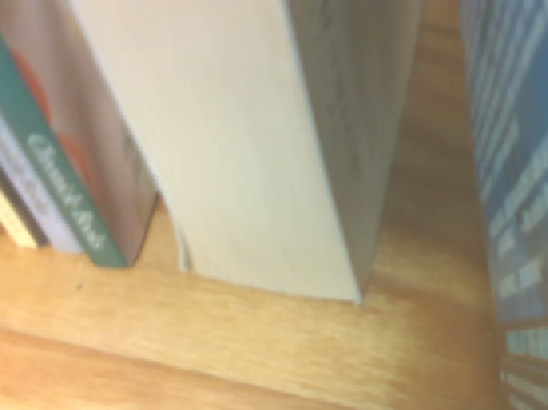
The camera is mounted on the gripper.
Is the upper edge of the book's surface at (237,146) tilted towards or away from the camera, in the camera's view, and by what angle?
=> Towards the camera by 44°.
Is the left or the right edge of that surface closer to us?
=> The right edge.
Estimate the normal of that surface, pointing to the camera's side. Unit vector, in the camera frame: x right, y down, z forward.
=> (-0.18, 0.73, -0.66)
